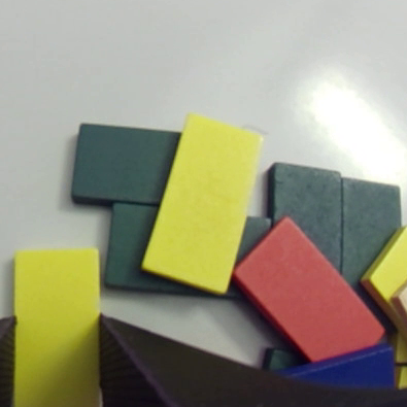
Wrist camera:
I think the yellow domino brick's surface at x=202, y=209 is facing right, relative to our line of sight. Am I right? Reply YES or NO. YES
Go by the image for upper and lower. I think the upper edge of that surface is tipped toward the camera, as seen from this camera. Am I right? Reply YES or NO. NO
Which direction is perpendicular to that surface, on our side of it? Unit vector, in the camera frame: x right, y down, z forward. x=0.20, y=-0.22, z=-0.95
